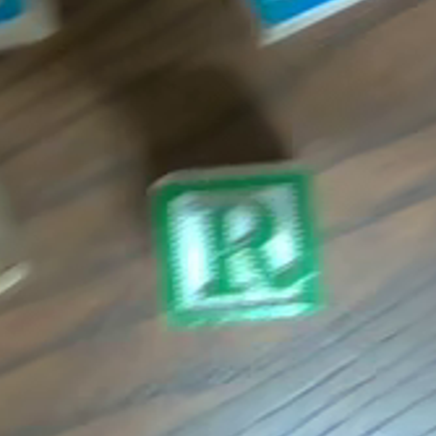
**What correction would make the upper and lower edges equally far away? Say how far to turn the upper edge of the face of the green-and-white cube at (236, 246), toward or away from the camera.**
Turn it 8 degrees away from the camera

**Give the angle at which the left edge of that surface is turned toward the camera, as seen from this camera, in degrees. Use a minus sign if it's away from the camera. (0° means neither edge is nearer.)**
1

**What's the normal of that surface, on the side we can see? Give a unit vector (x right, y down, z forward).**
(0.00, 0.10, -0.99)

